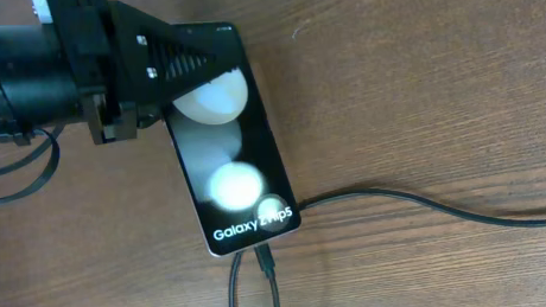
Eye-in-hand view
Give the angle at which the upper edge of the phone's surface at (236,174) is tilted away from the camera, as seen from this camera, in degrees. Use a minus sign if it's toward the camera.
6
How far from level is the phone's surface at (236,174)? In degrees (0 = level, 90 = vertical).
37 deg
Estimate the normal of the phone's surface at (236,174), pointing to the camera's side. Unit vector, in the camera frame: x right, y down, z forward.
[0.09, -0.16, -0.98]
